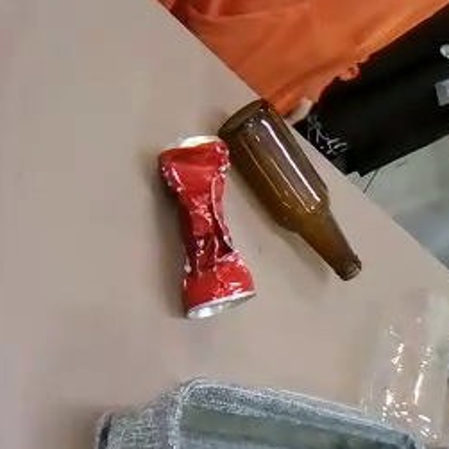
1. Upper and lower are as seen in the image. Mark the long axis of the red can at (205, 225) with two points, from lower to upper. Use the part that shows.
(222, 313) and (191, 138)
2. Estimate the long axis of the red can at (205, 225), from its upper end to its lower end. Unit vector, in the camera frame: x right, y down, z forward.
[0.19, 0.91, -0.37]
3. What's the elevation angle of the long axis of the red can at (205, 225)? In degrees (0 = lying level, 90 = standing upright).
2 degrees
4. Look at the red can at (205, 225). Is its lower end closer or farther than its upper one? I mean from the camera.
Closer
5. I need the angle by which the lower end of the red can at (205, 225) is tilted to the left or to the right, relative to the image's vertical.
To the right by 10 degrees
